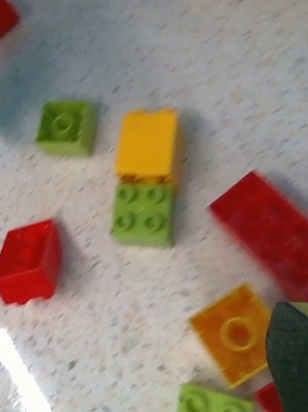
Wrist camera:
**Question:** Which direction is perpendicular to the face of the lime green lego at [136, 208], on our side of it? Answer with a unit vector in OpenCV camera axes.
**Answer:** (-0.19, -0.31, -0.93)

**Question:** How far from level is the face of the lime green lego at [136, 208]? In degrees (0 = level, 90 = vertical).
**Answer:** 1°

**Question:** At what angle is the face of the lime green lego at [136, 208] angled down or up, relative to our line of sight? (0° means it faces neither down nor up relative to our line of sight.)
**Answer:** 19° up

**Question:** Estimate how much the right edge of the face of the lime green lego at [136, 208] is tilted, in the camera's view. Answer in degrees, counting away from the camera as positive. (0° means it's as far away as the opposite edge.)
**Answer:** -14

